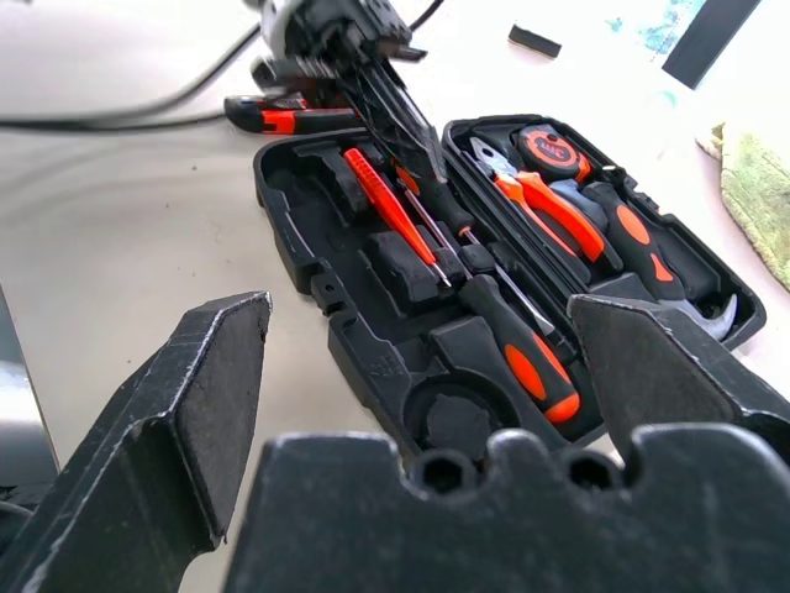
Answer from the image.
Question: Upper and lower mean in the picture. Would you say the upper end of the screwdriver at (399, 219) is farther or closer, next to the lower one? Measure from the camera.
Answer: Farther

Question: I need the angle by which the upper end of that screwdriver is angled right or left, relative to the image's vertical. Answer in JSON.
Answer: {"direction": "left", "degrees": 37}

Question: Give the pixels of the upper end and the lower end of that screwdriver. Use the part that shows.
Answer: (347, 150) and (449, 286)

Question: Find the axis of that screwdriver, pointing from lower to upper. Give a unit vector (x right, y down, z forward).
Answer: [-0.51, -0.75, 0.41]

